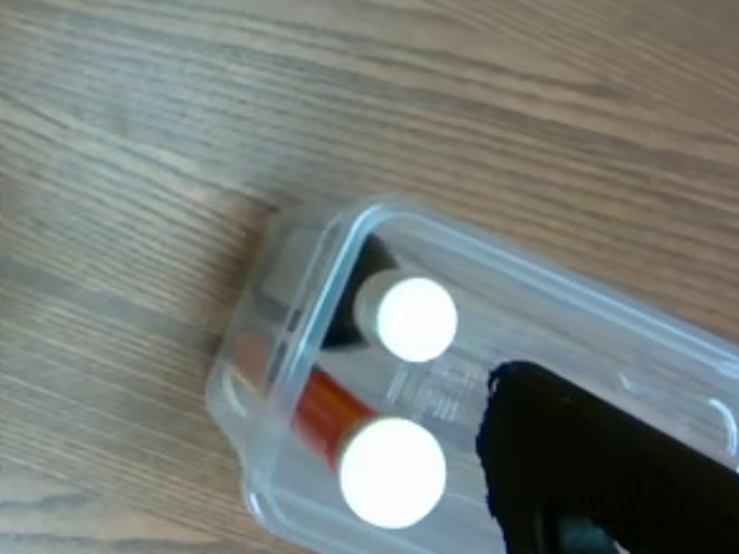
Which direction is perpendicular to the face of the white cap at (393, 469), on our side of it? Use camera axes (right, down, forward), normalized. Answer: (0.45, 0.17, -0.87)
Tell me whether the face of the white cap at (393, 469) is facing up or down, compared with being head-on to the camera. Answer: down
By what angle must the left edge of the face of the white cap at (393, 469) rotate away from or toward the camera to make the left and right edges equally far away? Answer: turn it away from the camera by 29°
